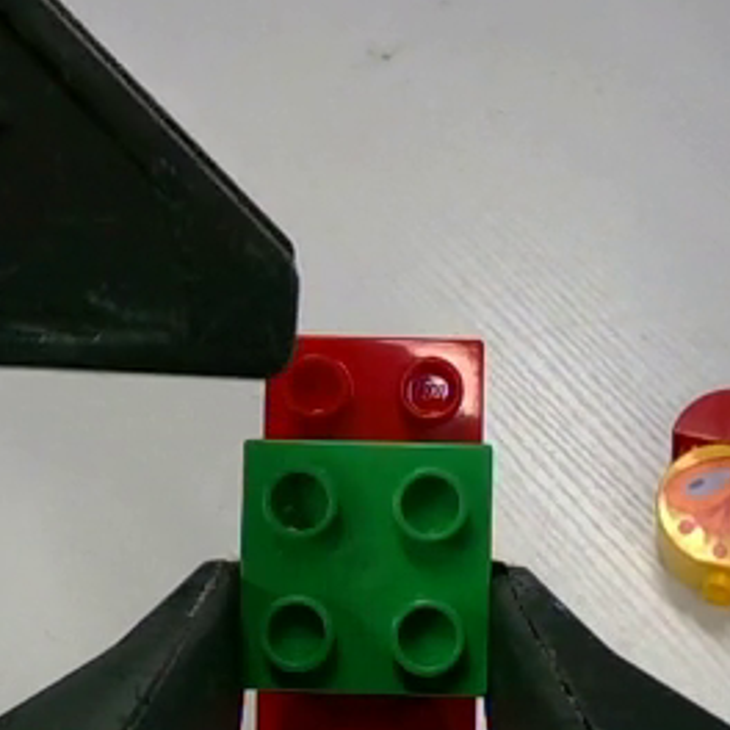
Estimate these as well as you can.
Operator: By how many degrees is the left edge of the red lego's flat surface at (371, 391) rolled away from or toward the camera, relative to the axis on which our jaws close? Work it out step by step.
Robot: Normal (right, down, forward): (-0.03, -0.26, -0.96)
Line between the fingertips: (1.00, -0.01, -0.01)
Result: 1° away
